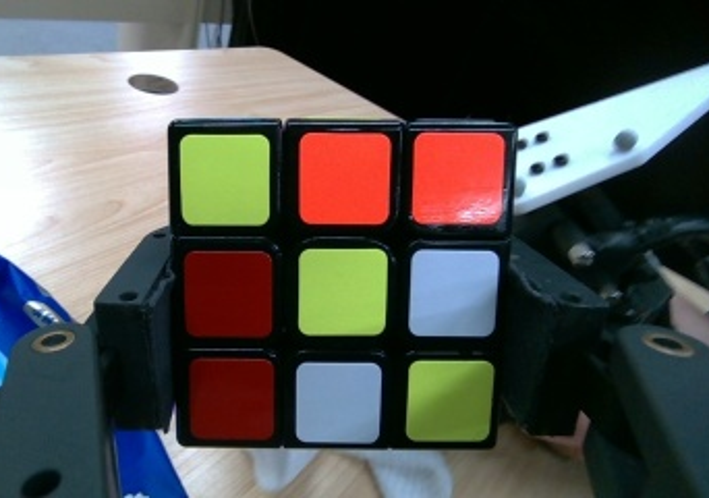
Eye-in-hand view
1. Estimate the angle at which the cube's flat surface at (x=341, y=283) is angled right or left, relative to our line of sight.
5° right
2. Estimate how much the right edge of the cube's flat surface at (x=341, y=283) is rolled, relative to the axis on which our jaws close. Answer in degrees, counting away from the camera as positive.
-2
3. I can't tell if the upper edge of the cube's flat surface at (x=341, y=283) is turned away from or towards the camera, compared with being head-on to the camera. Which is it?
towards
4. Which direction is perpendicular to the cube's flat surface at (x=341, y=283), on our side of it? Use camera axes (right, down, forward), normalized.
(0.12, 0.08, -0.99)
